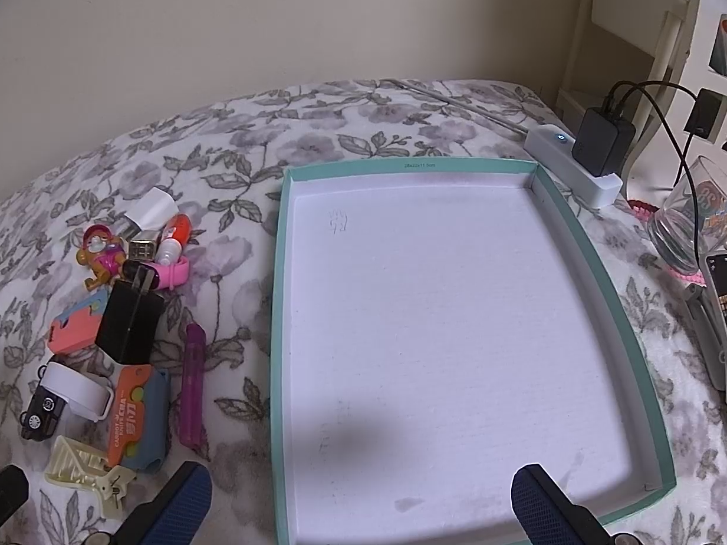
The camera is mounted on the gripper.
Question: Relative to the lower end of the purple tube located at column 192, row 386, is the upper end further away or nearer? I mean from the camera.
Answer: Further away

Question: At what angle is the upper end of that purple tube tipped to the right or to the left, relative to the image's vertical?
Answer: Right by 3 deg

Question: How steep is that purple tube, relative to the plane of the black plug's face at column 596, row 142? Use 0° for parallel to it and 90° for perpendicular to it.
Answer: 21 deg

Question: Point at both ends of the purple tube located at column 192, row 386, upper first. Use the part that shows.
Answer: column 197, row 323 and column 190, row 449

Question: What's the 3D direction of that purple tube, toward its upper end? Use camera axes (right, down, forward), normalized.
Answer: x=-0.12, y=-0.80, z=0.58

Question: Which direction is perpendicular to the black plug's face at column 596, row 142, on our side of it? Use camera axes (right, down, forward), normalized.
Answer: x=-0.89, y=0.40, z=-0.23

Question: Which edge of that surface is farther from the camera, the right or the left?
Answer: Left

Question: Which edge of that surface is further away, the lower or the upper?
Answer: Lower

